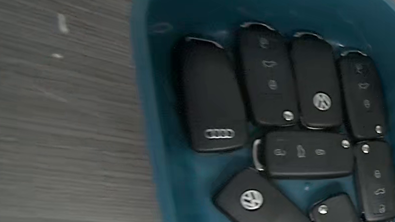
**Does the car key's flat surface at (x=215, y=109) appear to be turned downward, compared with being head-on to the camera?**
no

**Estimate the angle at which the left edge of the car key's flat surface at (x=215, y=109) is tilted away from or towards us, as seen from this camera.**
towards by 9 degrees

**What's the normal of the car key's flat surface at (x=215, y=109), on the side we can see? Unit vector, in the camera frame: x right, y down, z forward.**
x=0.12, y=-0.23, z=-0.97

